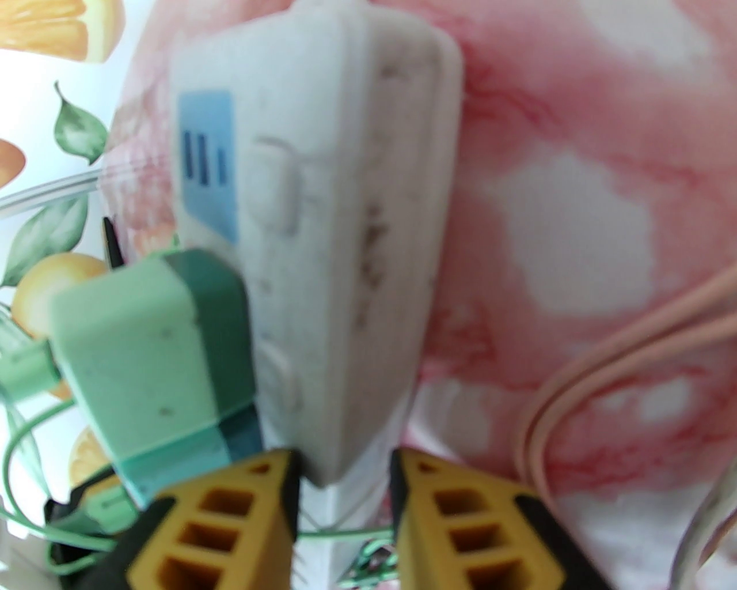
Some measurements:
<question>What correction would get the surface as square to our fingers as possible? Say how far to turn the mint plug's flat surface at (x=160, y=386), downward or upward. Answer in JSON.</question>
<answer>{"turn": "up", "degrees": 3}</answer>
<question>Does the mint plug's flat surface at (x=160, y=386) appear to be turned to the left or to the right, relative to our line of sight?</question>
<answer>Right.</answer>
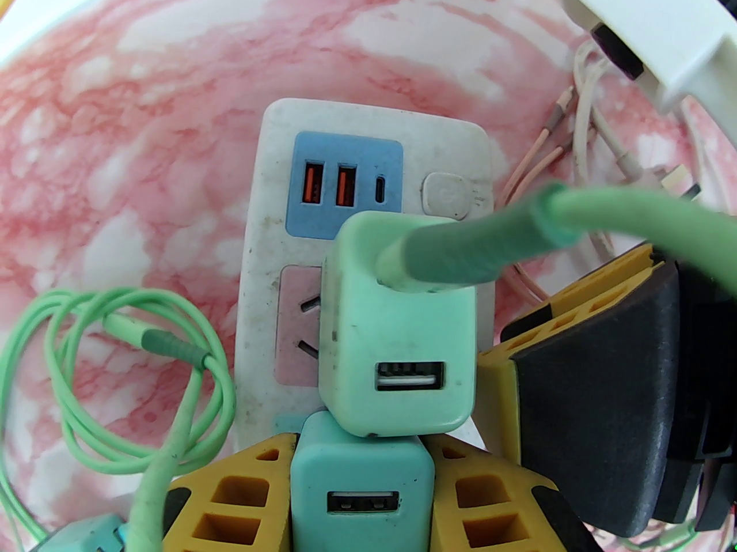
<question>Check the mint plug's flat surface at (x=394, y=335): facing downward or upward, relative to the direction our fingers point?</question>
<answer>Up.</answer>
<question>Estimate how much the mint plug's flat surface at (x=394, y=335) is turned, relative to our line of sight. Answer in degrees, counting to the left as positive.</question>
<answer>-13</answer>
